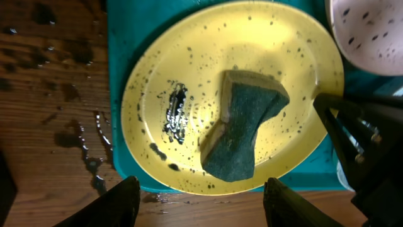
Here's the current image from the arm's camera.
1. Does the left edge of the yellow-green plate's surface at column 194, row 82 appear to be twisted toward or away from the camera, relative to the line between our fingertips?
toward
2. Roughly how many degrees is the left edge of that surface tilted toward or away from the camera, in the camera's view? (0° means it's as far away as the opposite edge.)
toward by 7 degrees
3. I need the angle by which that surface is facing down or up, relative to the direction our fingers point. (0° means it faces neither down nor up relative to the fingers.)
down by 8 degrees
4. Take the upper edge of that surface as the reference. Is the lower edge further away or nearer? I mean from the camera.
further away
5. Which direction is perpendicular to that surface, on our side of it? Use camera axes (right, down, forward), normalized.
x=0.14, y=0.55, z=-0.82
